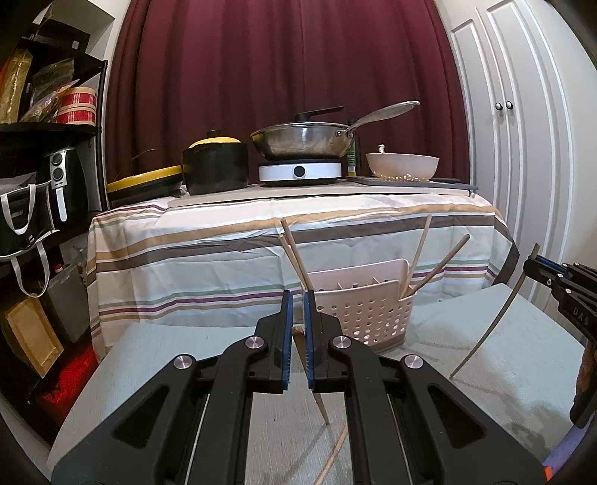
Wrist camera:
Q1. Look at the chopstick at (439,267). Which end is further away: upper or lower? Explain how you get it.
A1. Ends: upper (469,234); lower (406,297)
Axis, lower to upper (right, down, forward): (0.43, -0.70, -0.57)
Result: lower

